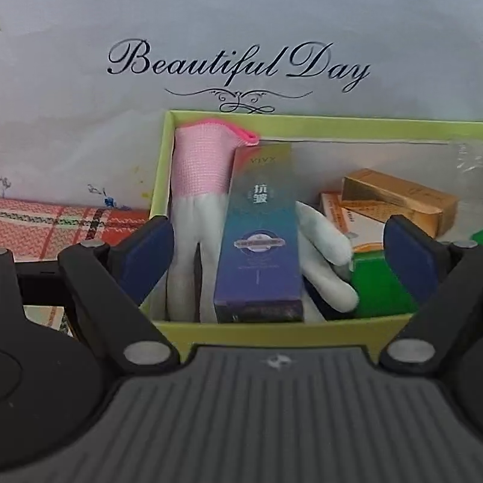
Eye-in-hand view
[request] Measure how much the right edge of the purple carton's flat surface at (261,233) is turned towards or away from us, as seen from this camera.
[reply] 4° towards us.
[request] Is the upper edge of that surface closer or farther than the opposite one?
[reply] Farther.
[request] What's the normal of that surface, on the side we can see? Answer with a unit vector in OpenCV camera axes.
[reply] [-0.07, -0.75, -0.66]
